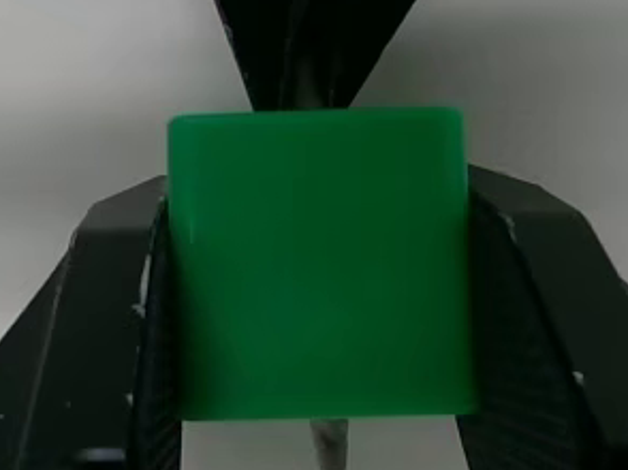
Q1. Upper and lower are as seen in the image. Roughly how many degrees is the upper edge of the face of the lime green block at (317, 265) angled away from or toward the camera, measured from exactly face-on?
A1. 3 degrees toward.

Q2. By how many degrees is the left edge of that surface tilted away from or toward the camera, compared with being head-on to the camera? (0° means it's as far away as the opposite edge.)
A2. 4 degrees toward.

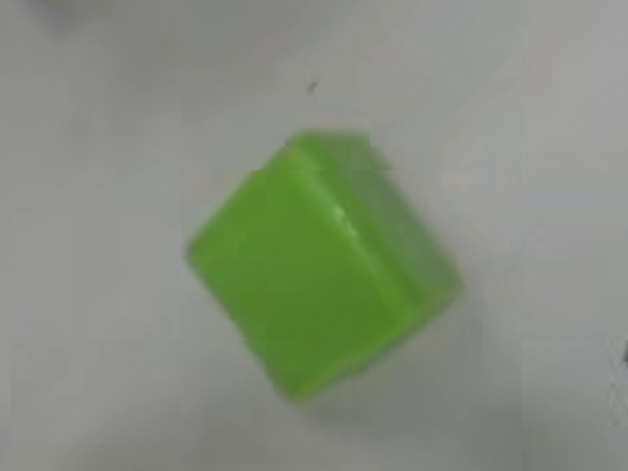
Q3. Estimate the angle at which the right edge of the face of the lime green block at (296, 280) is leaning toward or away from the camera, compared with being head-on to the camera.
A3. 31 degrees toward.

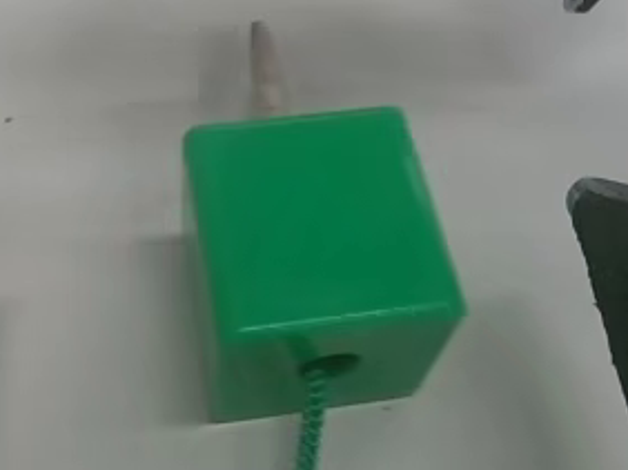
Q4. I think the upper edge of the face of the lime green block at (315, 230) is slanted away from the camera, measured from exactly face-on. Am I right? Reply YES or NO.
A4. YES

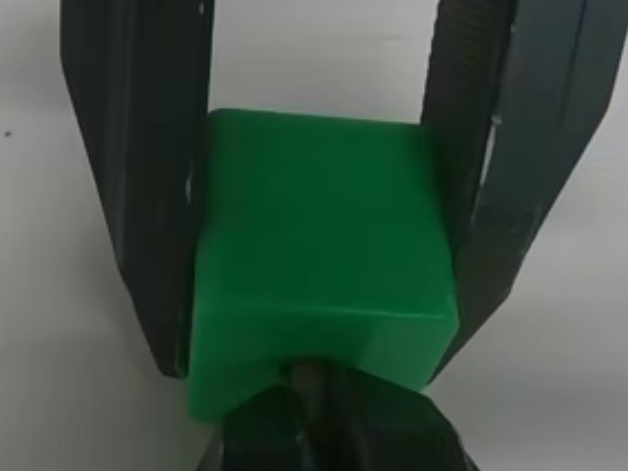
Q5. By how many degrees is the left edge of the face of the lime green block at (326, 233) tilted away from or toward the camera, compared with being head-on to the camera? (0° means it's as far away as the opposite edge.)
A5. 10 degrees toward.

